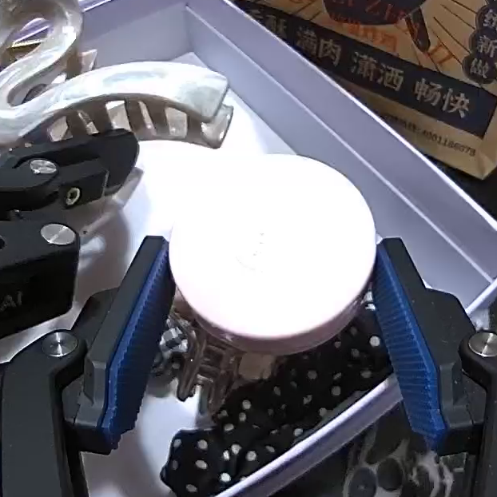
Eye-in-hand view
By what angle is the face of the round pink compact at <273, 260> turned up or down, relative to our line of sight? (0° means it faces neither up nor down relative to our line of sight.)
23° up.
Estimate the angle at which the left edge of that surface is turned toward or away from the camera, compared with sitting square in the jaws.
5° away.
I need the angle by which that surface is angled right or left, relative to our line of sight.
5° left.
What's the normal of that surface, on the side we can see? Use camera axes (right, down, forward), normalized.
(-0.12, -0.40, -0.91)
